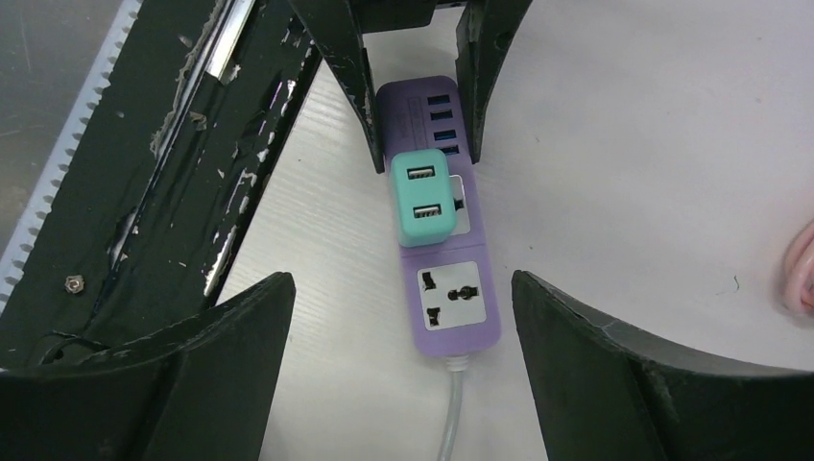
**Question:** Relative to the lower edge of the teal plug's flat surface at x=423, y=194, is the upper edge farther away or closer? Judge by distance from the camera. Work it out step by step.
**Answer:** Normal (right, down, forward): (0.02, -0.12, -0.99)
Result: farther away

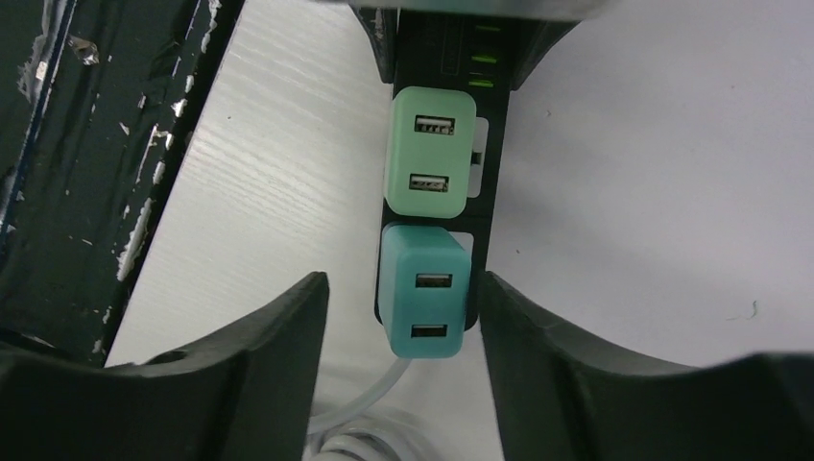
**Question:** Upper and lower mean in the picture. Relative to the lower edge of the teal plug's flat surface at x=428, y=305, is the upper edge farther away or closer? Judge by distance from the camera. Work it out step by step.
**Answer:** Normal (right, down, forward): (0.10, 0.24, -0.97)
Result: closer

